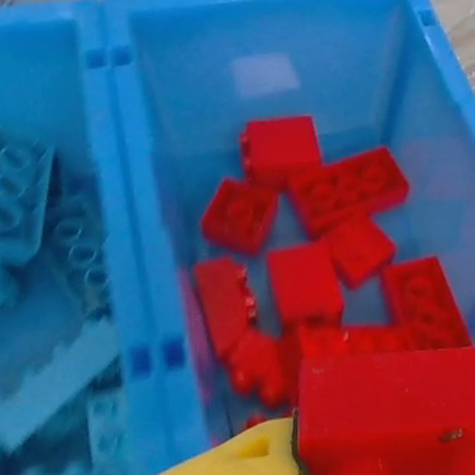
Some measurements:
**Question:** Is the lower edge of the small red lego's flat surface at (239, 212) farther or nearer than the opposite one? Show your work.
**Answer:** Normal (right, down, forward): x=-0.06, y=-0.33, z=-0.94
Result: nearer

